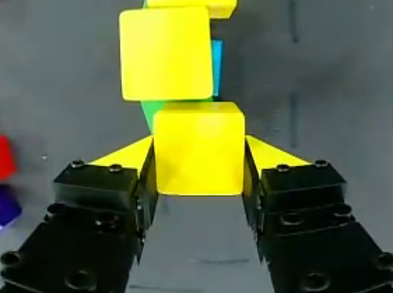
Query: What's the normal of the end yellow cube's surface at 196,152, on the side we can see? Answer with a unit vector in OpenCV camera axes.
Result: x=-0.07, y=0.26, z=-0.96
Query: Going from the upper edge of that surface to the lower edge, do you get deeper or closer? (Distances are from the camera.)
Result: Deeper.
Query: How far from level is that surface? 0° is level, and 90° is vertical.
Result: 2 degrees.
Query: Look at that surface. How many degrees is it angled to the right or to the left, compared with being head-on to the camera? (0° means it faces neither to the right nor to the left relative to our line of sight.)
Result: 4 degrees left.
